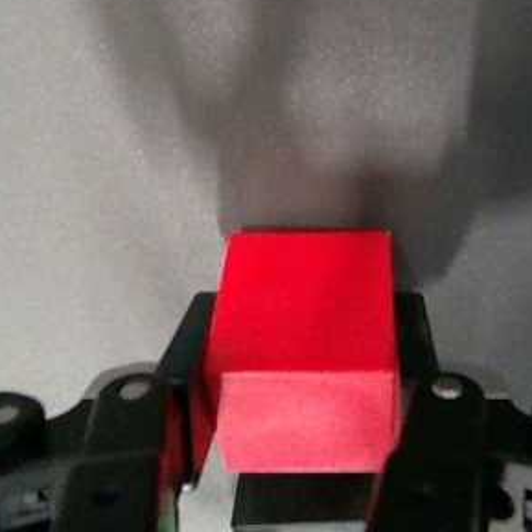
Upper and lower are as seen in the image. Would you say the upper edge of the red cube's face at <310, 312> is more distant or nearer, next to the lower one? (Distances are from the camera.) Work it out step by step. Normal (right, down, forward): x=-0.06, y=-0.65, z=-0.76
Result: More distant.
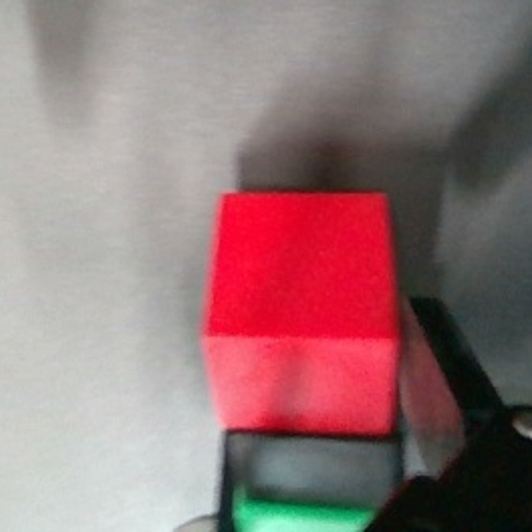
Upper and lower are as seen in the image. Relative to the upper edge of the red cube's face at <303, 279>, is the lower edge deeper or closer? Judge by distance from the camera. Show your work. Normal (right, down, forward): x=-0.08, y=-0.60, z=-0.80
Result: Closer.
